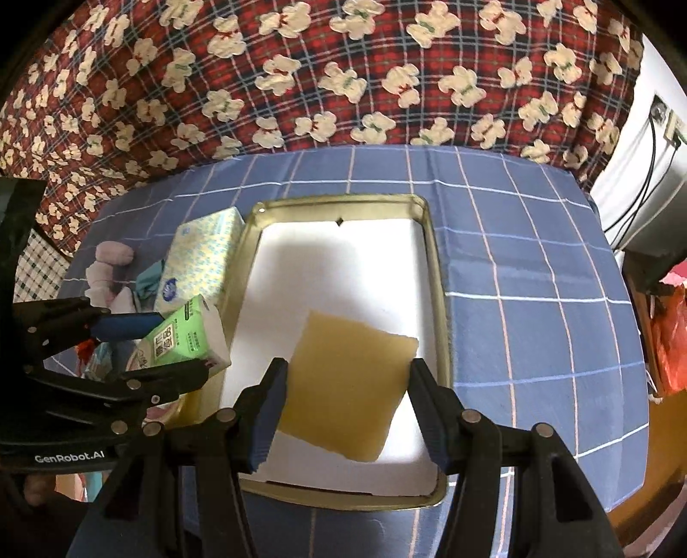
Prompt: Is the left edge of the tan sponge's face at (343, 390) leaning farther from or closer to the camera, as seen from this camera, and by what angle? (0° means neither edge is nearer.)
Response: 7° farther

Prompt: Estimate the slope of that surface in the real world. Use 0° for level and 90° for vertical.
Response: 6°

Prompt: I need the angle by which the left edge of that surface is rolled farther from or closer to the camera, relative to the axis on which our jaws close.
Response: 7° farther

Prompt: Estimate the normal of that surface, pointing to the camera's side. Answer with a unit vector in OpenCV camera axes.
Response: x=-0.13, y=-0.43, z=-0.89

